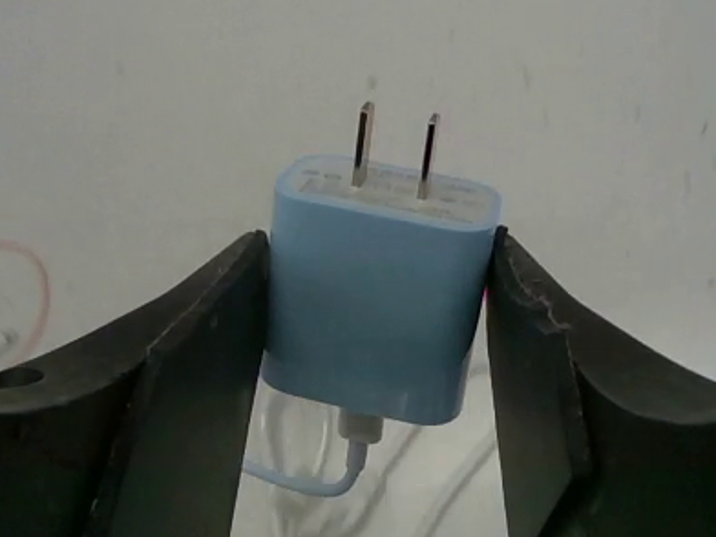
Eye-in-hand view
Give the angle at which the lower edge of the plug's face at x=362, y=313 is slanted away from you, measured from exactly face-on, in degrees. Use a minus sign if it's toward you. 25
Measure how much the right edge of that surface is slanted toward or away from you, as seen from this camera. 12 degrees toward
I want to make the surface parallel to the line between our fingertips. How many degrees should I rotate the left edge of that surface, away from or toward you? turn it 8 degrees toward me
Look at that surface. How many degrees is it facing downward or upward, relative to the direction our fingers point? 37 degrees up
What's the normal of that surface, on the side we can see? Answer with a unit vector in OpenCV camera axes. (-0.20, 0.35, -0.91)
